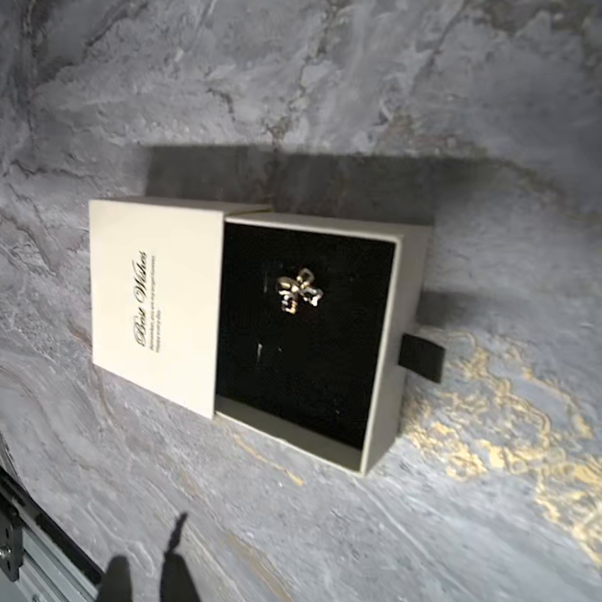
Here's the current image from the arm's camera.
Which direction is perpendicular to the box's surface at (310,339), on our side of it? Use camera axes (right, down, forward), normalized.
(-0.51, 0.20, -0.84)
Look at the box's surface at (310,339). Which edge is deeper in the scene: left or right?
left
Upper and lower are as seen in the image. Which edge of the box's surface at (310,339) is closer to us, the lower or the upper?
upper
